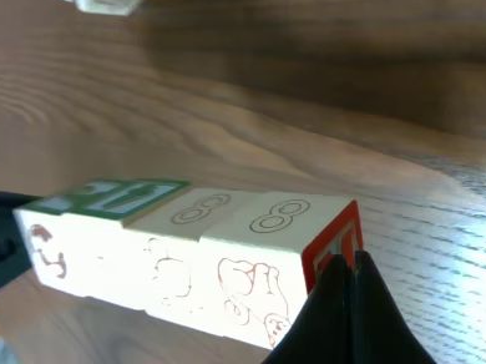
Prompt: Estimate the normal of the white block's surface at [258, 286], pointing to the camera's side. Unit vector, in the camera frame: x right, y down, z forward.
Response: [-0.60, 0.35, -0.72]

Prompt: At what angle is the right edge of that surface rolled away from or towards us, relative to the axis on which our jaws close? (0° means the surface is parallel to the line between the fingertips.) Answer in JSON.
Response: {"direction": "towards", "degrees": 24}

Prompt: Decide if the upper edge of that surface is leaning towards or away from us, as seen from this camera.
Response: Towards

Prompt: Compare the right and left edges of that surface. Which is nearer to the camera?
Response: Right

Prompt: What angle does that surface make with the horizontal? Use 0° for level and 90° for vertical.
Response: 14 deg

